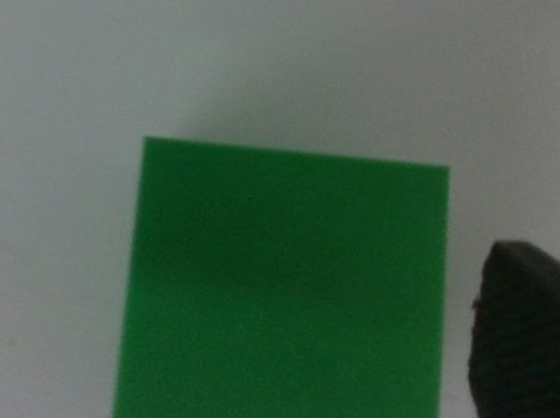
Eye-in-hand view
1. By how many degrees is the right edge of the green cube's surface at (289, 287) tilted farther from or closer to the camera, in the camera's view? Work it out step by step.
Normal (right, down, forward): [0.11, -0.01, -0.99]
Result: 7 degrees farther
